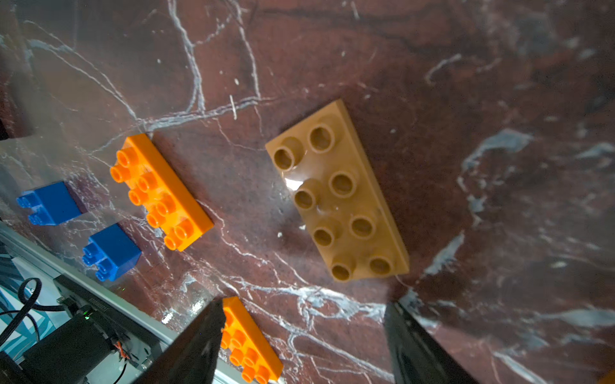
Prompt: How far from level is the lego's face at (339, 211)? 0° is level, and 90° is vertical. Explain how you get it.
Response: Normal (right, down, forward): (-0.36, 0.39, -0.85)
Up: (-0.37, 0.41, -0.84)
Result: 2 degrees

